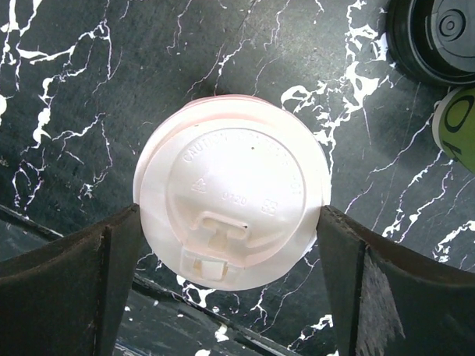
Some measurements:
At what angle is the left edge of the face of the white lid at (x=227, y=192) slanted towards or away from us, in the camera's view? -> 2 degrees away from us.
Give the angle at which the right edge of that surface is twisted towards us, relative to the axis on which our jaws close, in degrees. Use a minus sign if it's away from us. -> 0
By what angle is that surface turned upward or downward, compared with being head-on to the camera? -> 18 degrees downward.
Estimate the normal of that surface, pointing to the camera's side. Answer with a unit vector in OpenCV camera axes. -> [-0.01, 0.27, -0.96]
